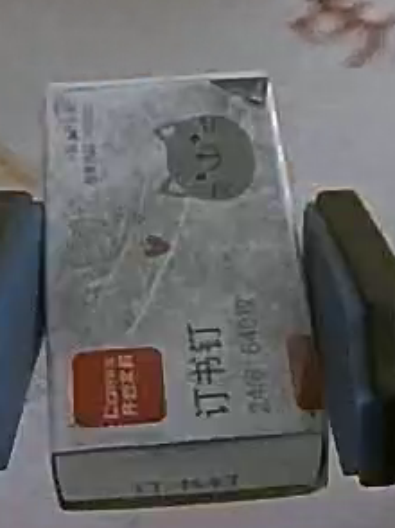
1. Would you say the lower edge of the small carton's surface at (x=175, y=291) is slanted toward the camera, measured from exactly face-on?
yes
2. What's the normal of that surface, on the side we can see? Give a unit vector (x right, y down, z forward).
x=0.00, y=-0.57, z=-0.82
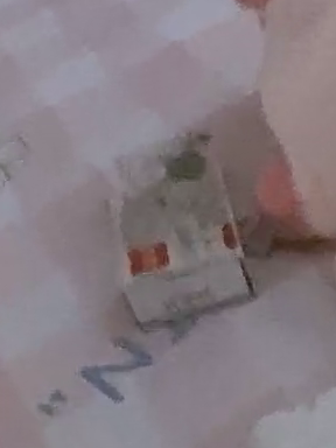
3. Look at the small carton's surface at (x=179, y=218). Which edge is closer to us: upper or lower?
lower
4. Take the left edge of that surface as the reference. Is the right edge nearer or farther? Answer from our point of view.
nearer
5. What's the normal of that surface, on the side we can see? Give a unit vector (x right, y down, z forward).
x=-0.26, y=-0.72, z=-0.65
